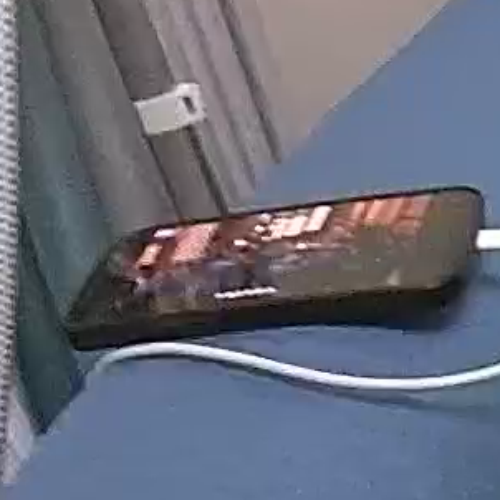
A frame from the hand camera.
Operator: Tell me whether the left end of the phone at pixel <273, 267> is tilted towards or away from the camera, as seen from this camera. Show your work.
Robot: Ends: left <62, 300>; right <487, 244>
Axis, right to left (right, down, forward): [-0.92, 0.10, 0.37]
Result: Away
